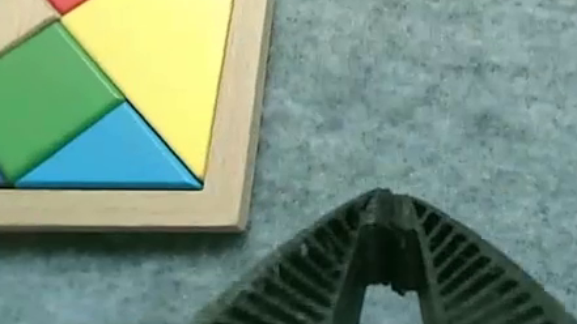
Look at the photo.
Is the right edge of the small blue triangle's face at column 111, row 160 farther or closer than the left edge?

closer

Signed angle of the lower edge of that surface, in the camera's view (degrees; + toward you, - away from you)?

19

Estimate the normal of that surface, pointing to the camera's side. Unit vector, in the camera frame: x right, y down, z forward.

(-0.18, -0.28, -0.94)

